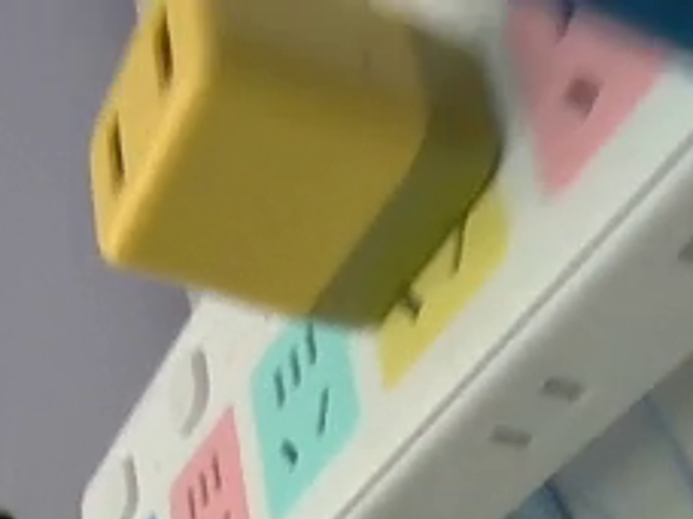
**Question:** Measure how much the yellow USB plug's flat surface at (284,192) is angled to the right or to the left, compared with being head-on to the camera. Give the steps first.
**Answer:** Normal (right, down, forward): (0.06, 0.68, -0.73)
Result: Right by 2 degrees

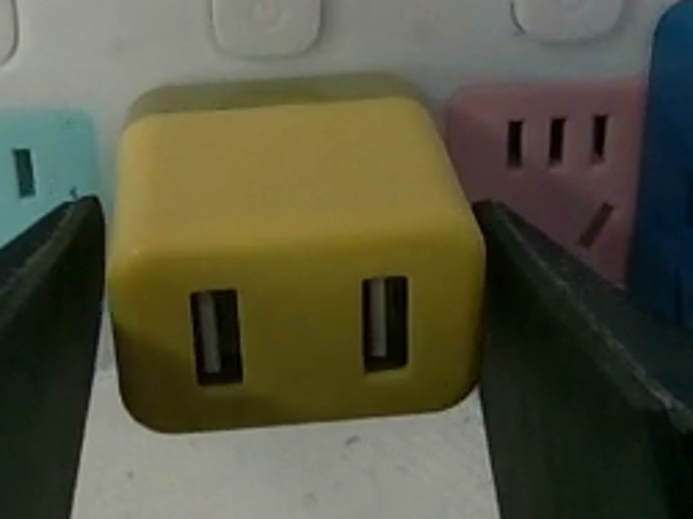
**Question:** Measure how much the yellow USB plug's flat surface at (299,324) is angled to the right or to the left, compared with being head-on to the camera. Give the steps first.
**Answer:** Normal (right, down, forward): (0.13, 0.48, -0.87)
Result: Right by 6 degrees

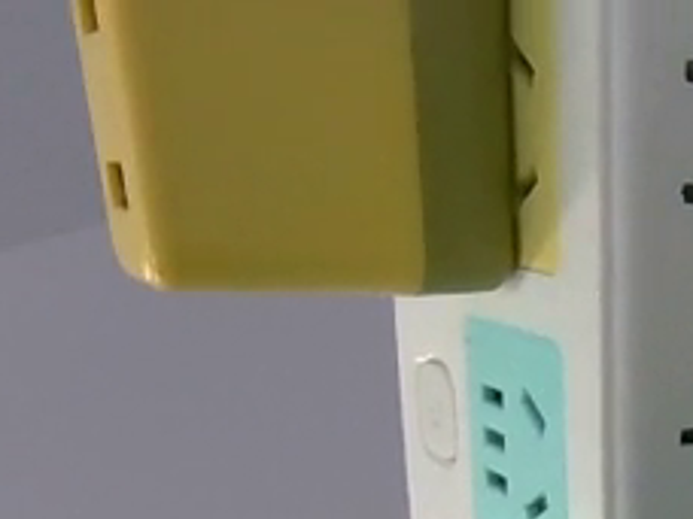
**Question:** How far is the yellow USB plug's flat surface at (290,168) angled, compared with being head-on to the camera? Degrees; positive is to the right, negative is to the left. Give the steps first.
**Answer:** Normal (right, down, forward): (0.19, 0.24, -0.95)
Result: 9

